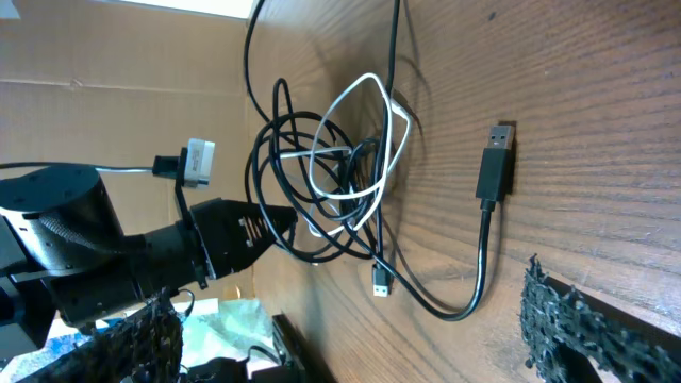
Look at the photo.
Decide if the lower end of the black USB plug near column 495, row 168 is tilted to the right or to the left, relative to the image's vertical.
left

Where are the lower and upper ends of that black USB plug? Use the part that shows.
column 488, row 211 and column 502, row 125

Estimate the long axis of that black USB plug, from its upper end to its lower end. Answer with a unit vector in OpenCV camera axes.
x=-0.15, y=0.99, z=0.03

